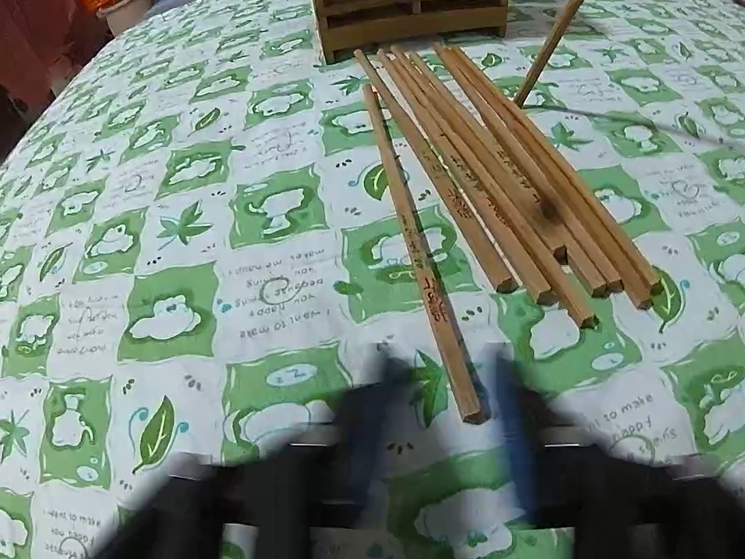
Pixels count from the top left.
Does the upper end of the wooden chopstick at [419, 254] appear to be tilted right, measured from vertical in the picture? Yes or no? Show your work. Ends: upper [366, 85]; lower [475, 422]
Result: No
